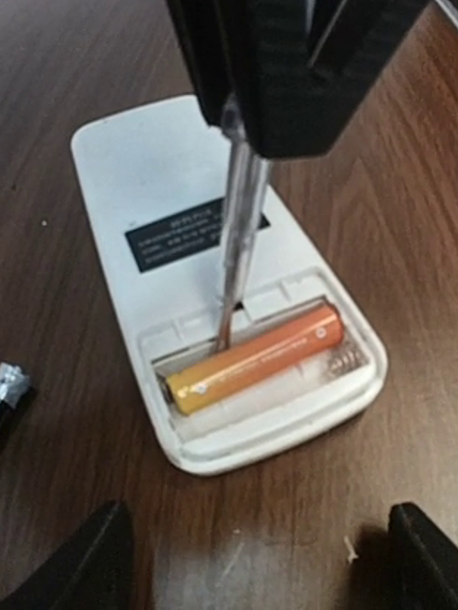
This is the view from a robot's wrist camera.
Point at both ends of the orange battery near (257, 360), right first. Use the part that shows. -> (340, 319) and (172, 399)
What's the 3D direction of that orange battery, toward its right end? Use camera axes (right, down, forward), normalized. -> [0.89, -0.39, 0.23]
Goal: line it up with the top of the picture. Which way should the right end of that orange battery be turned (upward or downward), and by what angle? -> turn it 26° down
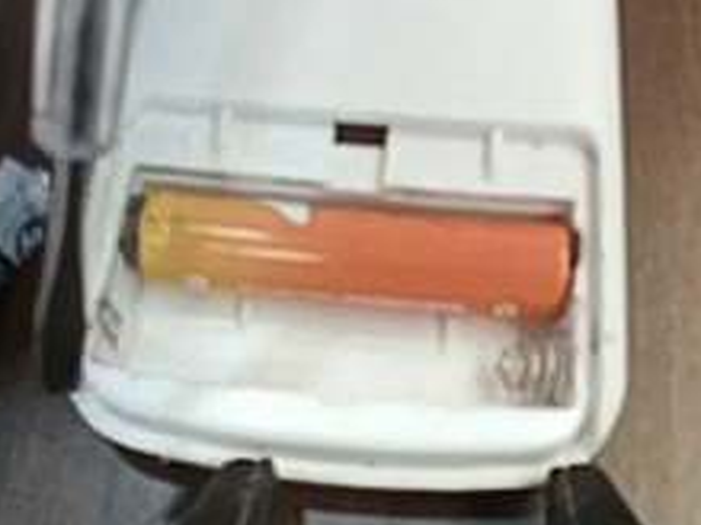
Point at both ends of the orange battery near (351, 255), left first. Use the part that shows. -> (130, 228) and (573, 274)
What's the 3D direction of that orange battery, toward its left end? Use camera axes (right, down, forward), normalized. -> [-0.99, -0.10, 0.07]
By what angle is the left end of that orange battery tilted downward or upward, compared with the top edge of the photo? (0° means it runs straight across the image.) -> 6° up
